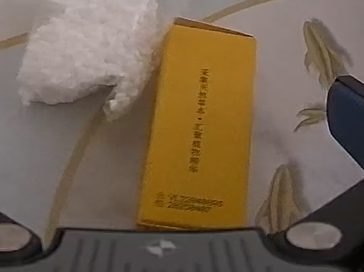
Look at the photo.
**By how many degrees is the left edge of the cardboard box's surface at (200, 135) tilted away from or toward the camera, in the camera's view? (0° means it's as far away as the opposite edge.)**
12 deg toward

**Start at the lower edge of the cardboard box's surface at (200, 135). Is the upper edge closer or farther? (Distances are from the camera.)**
farther

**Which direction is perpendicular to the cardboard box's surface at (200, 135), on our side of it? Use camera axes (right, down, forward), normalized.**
[0.16, -0.36, -0.92]

